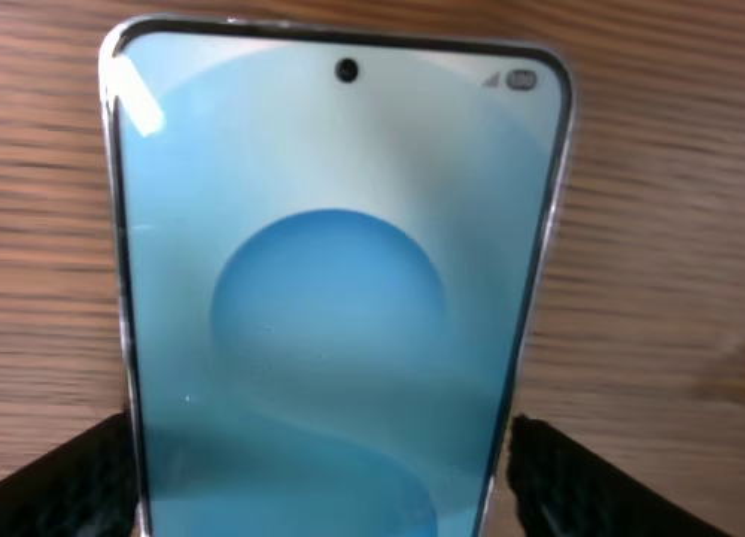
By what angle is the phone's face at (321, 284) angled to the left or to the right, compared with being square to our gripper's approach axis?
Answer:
Right by 5°.
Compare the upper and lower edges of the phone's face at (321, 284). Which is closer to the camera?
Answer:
Upper.
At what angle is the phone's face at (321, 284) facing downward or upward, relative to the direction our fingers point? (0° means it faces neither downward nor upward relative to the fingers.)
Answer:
Up by 8°.
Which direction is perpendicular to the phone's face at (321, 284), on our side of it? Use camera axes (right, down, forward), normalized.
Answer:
[0.15, 0.31, -0.94]
